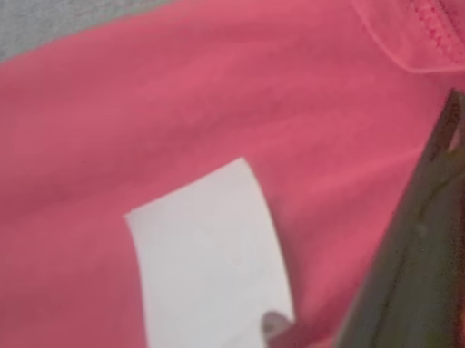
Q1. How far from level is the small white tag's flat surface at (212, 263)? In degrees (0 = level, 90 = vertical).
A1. 3°

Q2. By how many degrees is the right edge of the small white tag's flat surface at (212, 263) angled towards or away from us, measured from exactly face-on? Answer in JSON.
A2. {"direction": "towards", "degrees": 39}

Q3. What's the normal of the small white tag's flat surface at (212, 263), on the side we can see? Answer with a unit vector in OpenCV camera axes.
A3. [-0.61, -0.21, -0.76]

